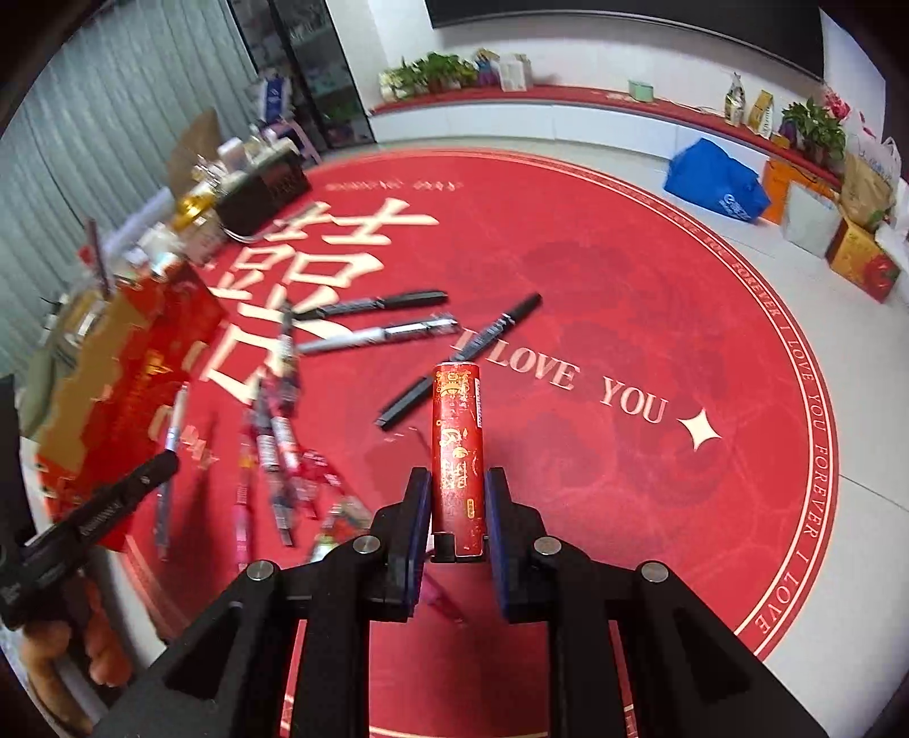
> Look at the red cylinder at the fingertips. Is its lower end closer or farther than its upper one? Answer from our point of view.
Closer
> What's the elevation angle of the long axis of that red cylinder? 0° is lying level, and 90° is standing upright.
3°
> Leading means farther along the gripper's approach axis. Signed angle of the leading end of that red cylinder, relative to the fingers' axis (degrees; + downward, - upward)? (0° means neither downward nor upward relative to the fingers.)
-39
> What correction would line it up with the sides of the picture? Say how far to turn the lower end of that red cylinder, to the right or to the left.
Turn it 1° left
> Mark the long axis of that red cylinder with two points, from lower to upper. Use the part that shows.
[459, 562] and [455, 362]
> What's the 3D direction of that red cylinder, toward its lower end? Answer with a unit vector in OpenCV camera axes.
[0.01, 0.77, -0.64]
